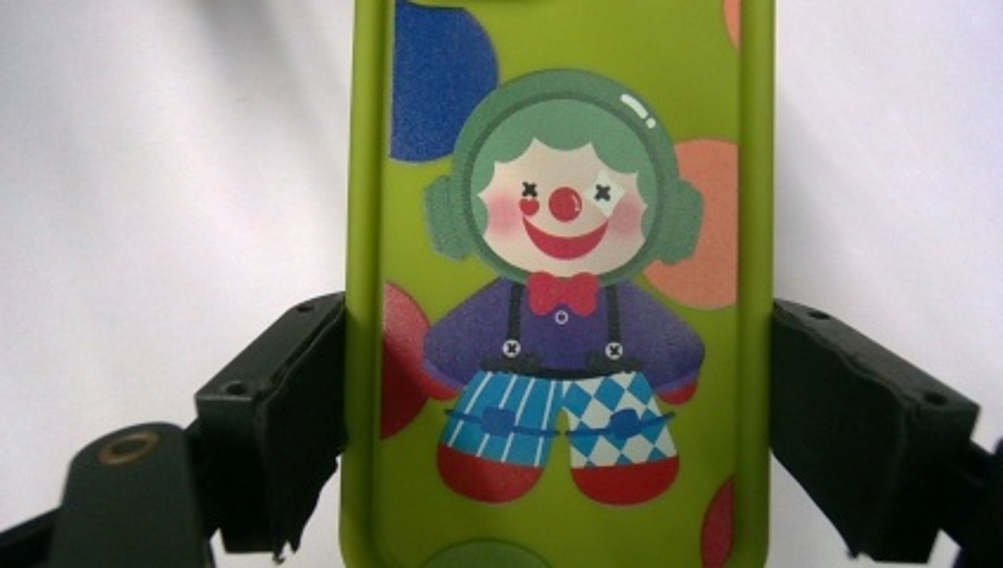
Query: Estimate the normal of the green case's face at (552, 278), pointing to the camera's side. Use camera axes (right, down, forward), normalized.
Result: x=0.00, y=-0.05, z=-1.00
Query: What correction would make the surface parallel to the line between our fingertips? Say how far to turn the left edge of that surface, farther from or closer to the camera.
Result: 0 deg
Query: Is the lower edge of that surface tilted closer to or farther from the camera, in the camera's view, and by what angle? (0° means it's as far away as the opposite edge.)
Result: 3 deg closer
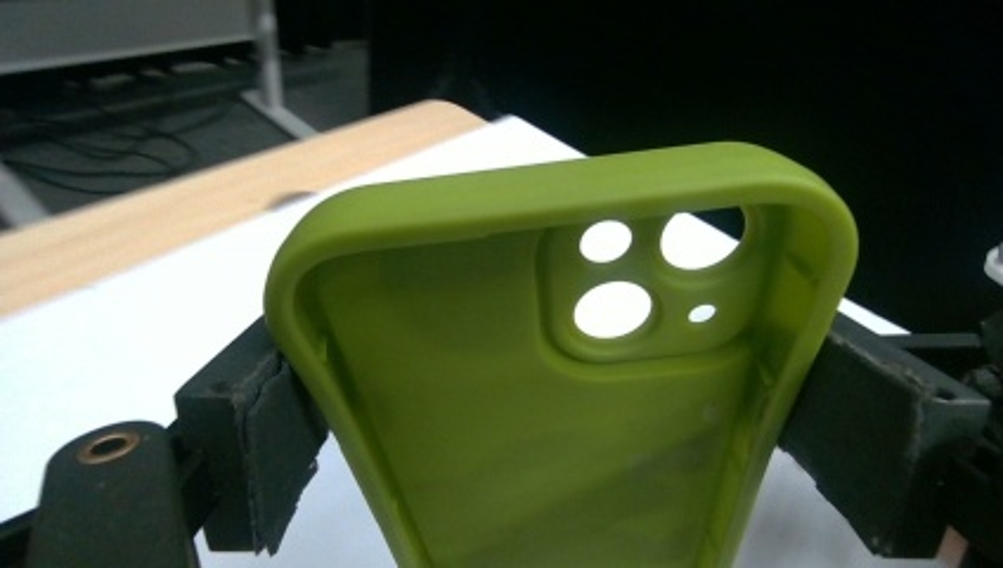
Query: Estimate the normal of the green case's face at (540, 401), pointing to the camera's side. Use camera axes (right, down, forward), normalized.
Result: x=0.05, y=0.54, z=-0.84
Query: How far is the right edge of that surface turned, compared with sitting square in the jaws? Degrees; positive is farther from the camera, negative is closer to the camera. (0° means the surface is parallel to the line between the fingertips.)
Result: 3
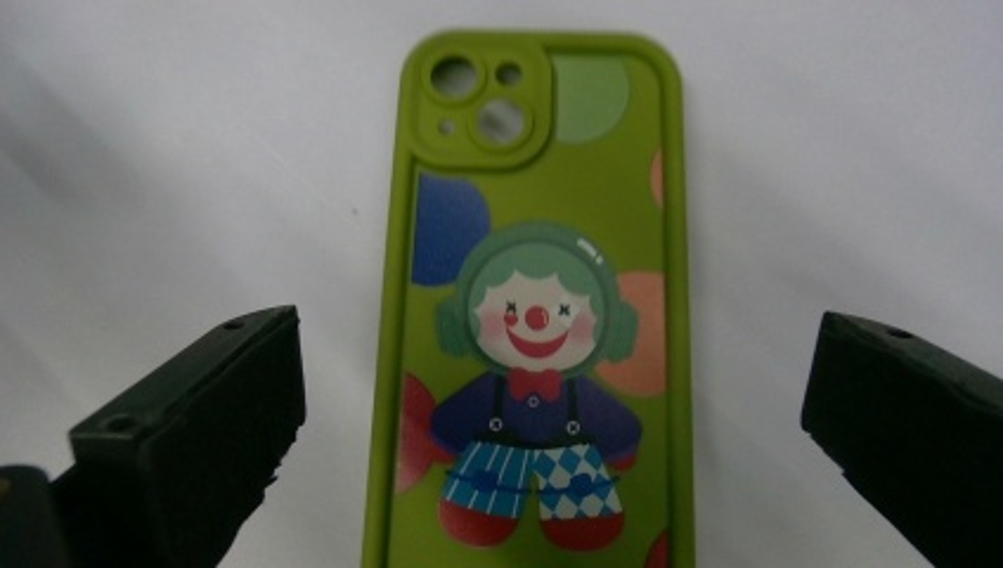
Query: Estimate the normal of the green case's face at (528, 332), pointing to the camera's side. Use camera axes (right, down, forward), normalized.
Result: x=-0.04, y=-0.19, z=-0.98
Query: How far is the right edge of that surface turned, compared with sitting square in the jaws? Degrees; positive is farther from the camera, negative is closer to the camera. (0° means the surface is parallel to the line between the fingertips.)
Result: -3
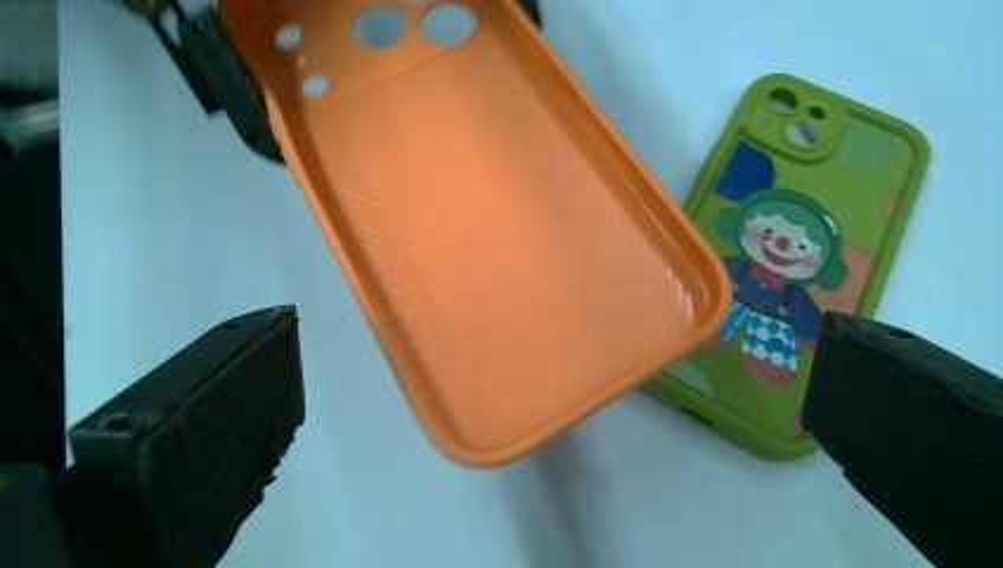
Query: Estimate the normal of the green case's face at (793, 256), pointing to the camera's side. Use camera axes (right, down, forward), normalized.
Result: x=0.01, y=-0.38, z=-0.92
